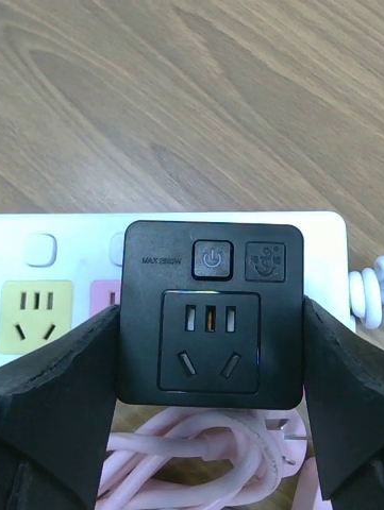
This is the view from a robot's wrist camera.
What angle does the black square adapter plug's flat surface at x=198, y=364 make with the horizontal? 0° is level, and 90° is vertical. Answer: 3 degrees
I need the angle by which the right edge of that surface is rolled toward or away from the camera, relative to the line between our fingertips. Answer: 2 degrees away
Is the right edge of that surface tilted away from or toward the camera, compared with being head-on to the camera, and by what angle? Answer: 2 degrees toward
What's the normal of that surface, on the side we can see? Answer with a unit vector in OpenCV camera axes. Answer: (-0.05, -0.15, -0.99)
